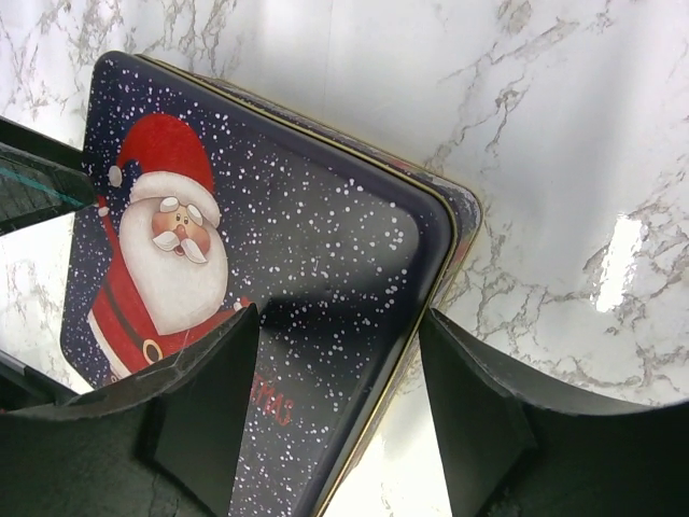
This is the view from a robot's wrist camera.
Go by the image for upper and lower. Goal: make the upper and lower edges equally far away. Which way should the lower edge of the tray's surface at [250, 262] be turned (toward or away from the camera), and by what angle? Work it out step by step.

Normal (right, down, forward): (-0.50, 0.14, -0.86)
Result: turn it 11° toward the camera

